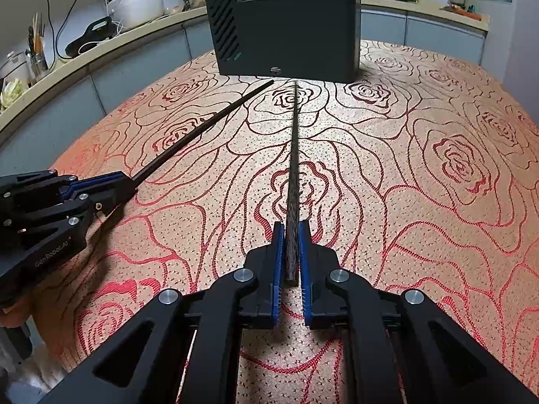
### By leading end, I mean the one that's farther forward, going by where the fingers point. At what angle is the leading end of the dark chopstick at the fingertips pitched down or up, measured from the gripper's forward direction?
up by 27 degrees

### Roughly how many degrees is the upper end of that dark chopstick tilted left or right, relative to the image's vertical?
right by 2 degrees

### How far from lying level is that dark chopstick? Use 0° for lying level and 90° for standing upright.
1 degree

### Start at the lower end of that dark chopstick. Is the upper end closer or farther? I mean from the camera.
farther

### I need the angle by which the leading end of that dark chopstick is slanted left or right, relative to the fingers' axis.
right by 2 degrees

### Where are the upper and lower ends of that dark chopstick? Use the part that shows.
(297, 81) and (290, 287)

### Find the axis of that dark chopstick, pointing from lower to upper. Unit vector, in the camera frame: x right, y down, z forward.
[0.09, -0.75, 0.65]

